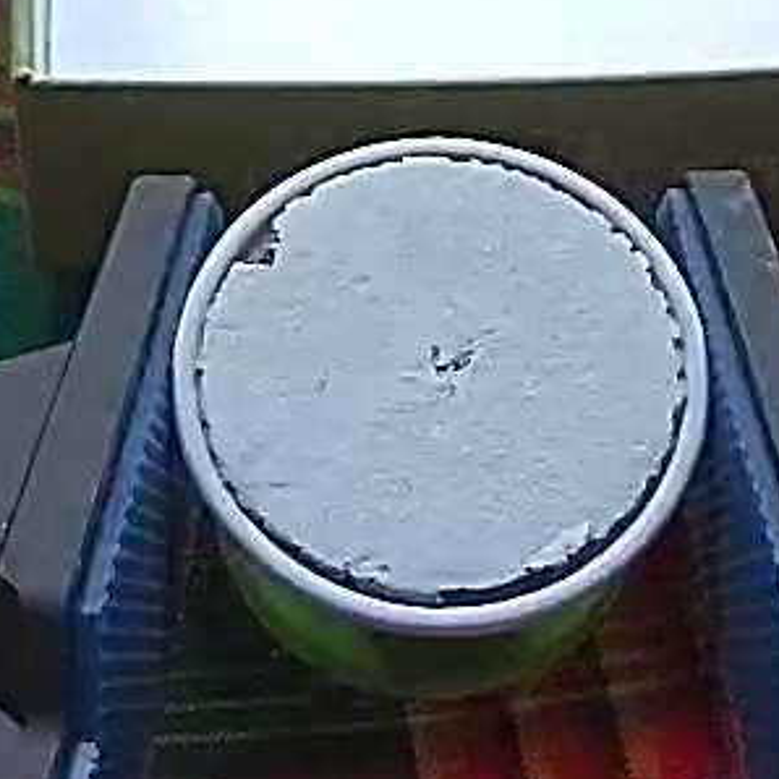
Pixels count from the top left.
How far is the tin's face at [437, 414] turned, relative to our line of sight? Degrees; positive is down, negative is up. -16
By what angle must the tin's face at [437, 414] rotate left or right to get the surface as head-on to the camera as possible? Turn it left by 5 deg
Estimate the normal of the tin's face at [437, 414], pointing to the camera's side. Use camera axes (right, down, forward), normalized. [0.05, -0.30, -0.95]
